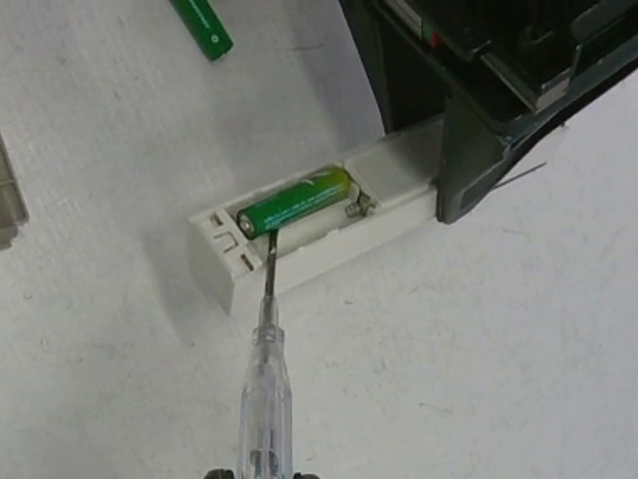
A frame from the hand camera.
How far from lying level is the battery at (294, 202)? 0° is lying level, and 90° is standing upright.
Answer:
3 deg
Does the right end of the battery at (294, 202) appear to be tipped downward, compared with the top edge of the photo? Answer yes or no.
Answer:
no
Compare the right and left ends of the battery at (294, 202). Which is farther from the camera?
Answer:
right
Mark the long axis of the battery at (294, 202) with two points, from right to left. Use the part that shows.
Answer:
(350, 176) and (239, 228)
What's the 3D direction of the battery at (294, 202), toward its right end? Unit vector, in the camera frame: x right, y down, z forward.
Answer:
(0.74, -0.36, 0.57)
